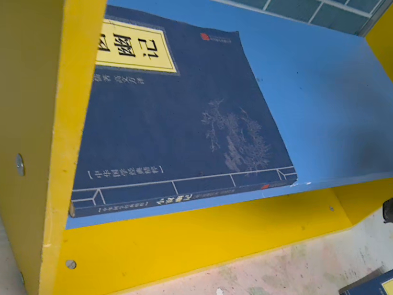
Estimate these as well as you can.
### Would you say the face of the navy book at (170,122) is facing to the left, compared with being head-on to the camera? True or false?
False

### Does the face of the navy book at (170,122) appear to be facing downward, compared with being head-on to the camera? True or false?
False

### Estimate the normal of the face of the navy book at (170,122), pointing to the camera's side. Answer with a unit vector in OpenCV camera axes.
(0.49, -0.60, -0.63)

